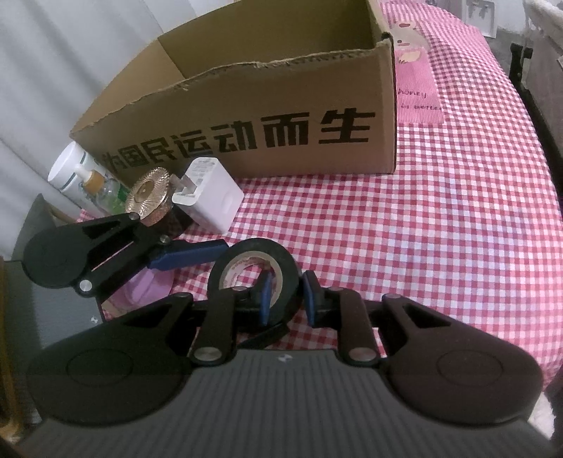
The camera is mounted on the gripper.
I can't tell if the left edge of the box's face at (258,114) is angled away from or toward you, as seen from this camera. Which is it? Away
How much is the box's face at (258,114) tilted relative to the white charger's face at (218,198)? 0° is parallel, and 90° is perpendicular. 80 deg
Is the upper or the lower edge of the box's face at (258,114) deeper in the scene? Lower
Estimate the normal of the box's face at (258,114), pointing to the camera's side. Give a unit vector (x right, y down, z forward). x=-0.17, y=0.92, z=-0.36
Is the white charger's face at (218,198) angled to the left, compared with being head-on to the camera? No
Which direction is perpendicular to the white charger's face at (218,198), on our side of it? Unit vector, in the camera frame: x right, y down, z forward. x=0.87, y=0.18, z=-0.45
